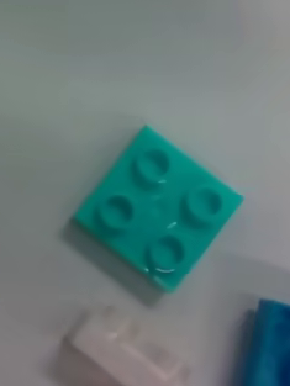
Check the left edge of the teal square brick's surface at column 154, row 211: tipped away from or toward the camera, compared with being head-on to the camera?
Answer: toward
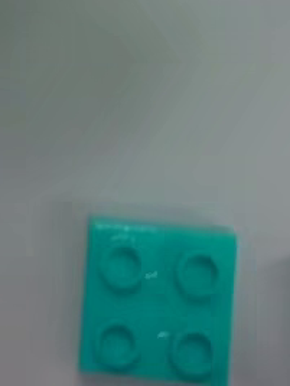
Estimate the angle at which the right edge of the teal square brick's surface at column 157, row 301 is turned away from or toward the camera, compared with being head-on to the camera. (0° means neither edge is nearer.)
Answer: 3 deg away
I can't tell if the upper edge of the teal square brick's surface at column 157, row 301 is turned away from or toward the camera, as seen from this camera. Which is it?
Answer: toward
